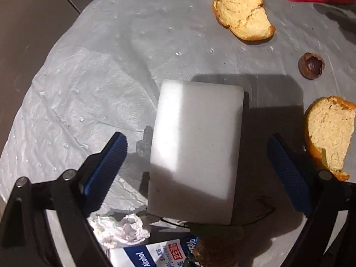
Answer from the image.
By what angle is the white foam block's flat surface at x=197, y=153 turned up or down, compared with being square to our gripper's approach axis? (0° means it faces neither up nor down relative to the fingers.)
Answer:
up by 33 degrees
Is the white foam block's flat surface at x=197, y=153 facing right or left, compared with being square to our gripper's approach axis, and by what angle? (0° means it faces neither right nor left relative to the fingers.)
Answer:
left by 5 degrees
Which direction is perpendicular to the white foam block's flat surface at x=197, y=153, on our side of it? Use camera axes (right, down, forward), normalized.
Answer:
(-0.16, -0.06, -0.99)
